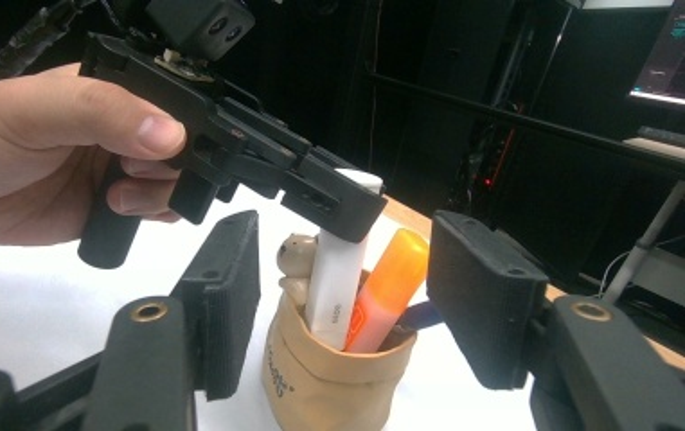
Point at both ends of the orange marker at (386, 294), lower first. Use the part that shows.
(353, 355) and (419, 234)
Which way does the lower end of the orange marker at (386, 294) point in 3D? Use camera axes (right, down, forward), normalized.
(-0.40, 0.88, 0.26)
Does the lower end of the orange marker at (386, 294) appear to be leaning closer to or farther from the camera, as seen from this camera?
farther
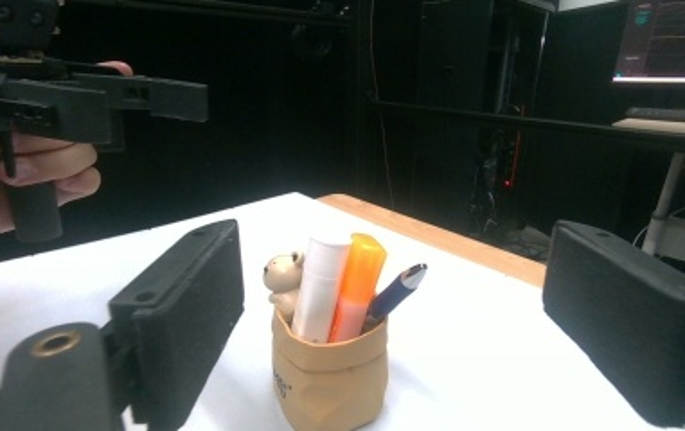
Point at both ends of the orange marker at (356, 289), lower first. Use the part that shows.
(340, 345) and (372, 236)
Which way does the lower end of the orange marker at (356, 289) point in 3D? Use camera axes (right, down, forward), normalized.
(-0.25, 0.94, 0.22)
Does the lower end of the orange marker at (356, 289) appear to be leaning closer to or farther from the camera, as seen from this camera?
farther
